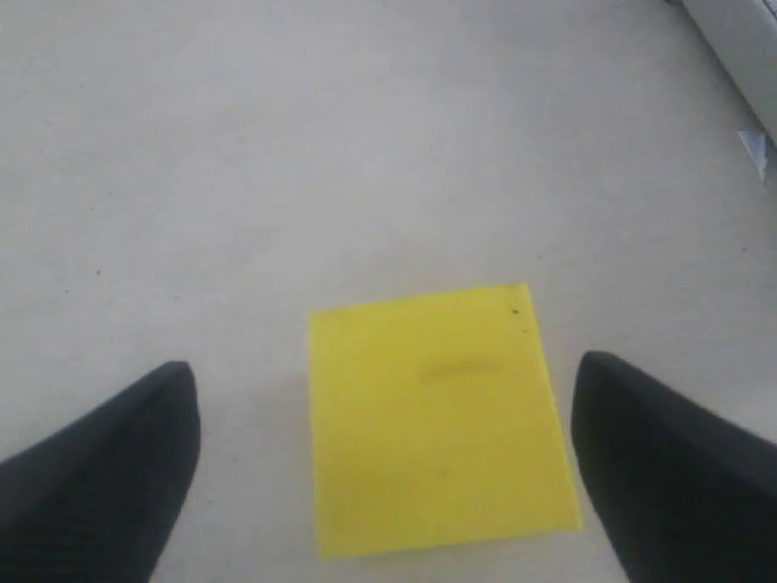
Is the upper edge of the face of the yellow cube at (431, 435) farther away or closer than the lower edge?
farther away

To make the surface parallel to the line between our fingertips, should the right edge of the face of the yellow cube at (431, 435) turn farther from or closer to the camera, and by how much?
turn it farther from the camera by 6°

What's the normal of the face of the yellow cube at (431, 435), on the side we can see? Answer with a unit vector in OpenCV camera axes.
(-0.10, -0.41, -0.91)

